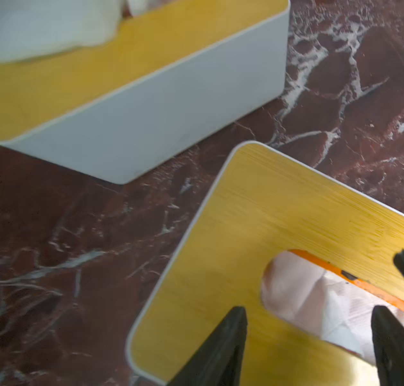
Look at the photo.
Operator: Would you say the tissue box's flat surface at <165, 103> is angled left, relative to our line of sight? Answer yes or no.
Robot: No
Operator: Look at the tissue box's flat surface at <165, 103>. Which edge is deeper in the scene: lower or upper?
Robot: Lower
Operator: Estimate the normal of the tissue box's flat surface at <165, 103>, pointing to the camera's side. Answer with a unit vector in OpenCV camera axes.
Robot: (0.47, 0.81, -0.35)
